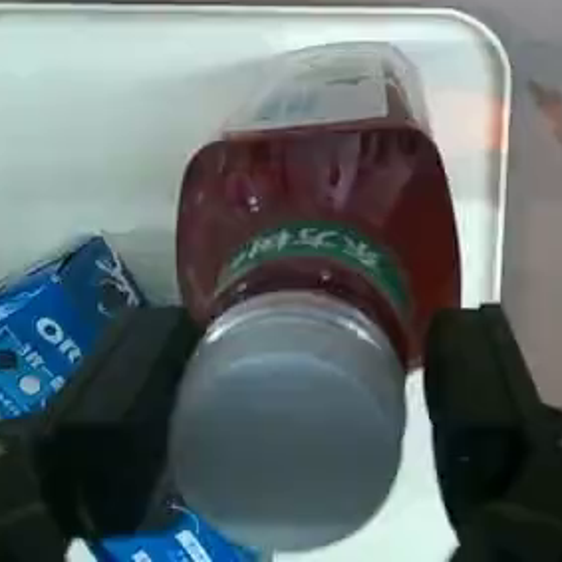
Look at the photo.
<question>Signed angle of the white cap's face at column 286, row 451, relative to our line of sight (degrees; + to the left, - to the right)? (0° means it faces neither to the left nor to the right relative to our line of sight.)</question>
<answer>11</answer>
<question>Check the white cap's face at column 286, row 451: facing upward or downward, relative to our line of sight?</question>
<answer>Down</answer>
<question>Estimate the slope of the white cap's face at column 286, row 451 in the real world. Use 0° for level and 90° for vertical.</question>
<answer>3 degrees</answer>
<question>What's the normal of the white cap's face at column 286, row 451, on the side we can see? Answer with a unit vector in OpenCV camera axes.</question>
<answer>x=-0.16, y=0.44, z=-0.88</answer>
